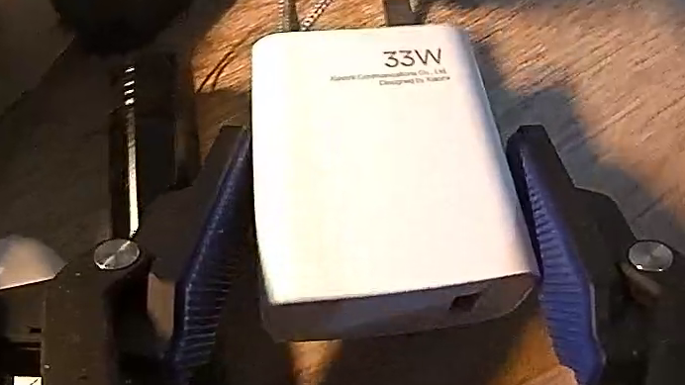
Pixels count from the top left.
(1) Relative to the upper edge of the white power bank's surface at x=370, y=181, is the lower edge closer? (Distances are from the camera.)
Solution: yes
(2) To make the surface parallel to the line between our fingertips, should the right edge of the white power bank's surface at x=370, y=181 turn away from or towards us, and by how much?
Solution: turn it 4° towards us
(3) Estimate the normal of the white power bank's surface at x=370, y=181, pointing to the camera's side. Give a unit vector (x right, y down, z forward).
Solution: x=0.02, y=-0.39, z=-0.92
